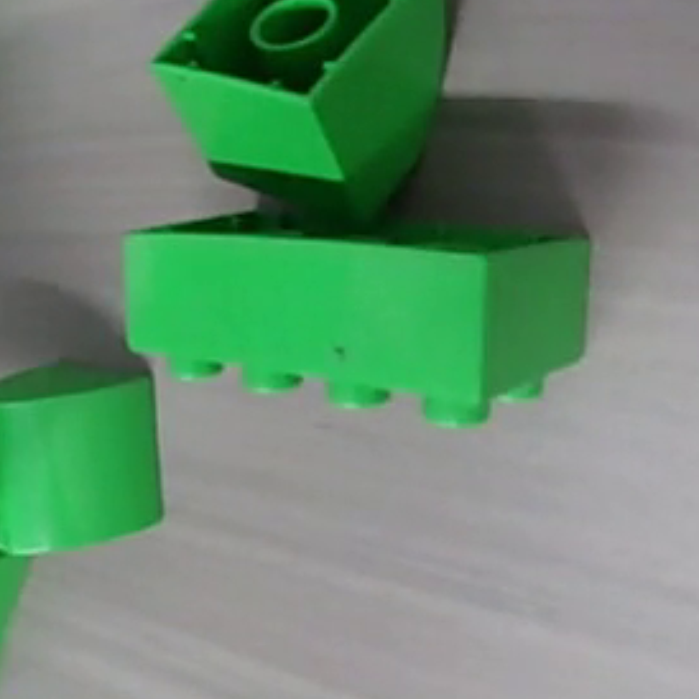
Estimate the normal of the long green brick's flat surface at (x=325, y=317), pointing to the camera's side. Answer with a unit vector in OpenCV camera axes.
[-0.58, 0.20, -0.79]
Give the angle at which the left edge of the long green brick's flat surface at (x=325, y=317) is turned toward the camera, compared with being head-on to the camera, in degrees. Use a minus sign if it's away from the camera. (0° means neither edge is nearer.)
-37
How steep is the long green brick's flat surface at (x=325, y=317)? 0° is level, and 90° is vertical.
2°
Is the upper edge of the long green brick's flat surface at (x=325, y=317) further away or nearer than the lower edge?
Nearer
